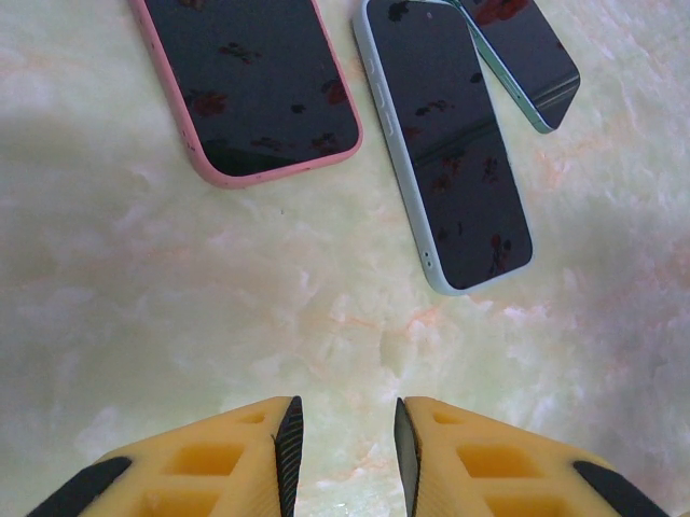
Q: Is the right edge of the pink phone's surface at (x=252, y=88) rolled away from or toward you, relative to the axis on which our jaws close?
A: away
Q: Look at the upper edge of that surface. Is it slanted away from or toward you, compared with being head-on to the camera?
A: away
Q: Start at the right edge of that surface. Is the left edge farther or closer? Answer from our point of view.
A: closer
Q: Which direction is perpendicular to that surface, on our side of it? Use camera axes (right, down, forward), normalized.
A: (0.49, -0.17, -0.85)
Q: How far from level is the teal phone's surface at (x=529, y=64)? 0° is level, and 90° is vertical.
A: 2°
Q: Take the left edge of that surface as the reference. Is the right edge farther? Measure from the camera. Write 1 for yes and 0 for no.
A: 1
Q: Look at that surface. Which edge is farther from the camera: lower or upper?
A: upper
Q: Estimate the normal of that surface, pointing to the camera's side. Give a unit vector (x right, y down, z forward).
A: (0.49, -0.15, -0.86)
